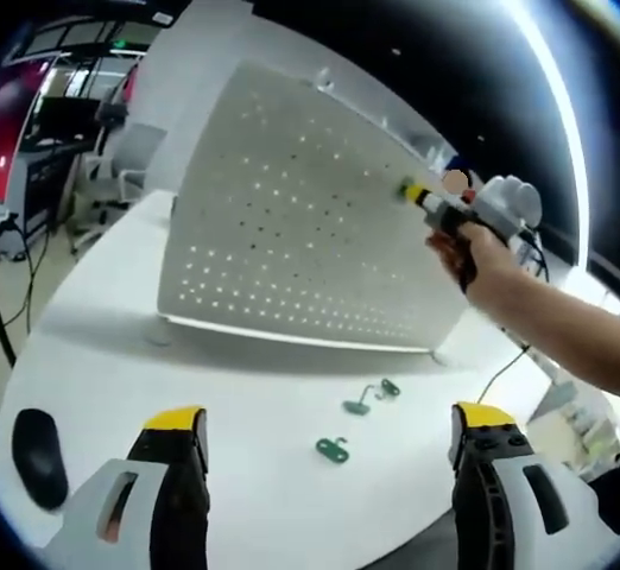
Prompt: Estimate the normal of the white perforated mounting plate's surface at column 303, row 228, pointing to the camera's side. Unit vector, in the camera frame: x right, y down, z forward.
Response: x=0.31, y=0.53, z=-0.79

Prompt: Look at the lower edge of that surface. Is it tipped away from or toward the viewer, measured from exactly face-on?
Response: Away from the viewer.

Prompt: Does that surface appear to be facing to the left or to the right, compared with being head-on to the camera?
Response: To the right.

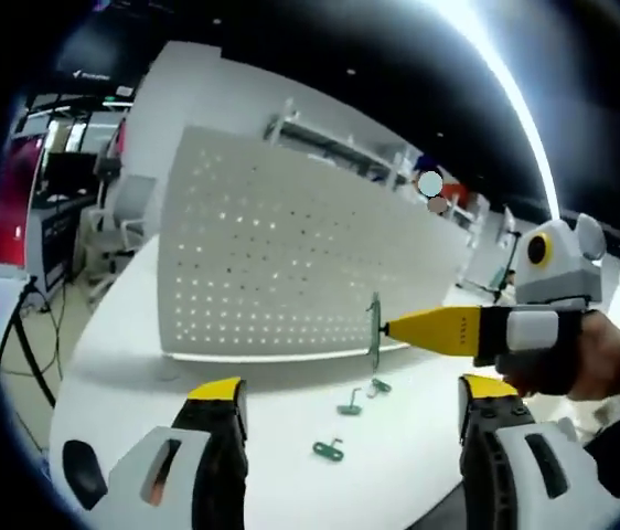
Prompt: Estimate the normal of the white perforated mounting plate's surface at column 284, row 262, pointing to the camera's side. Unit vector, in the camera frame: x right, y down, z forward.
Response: x=0.39, y=0.34, z=-0.86

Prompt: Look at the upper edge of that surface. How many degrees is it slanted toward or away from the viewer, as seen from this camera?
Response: Toward the viewer by 20°.

